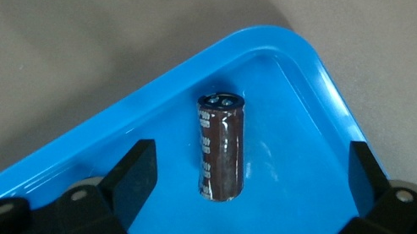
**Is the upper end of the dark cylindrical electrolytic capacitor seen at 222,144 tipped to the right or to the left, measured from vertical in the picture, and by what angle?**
2 deg left

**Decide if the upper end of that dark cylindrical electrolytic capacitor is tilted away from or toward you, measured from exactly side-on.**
toward

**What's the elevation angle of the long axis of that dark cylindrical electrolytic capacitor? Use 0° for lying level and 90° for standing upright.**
1 deg

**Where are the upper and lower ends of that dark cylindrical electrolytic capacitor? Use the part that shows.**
220,93 and 224,200

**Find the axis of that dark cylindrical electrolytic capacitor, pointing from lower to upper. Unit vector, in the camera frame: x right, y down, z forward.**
x=-0.05, y=-0.91, z=-0.41

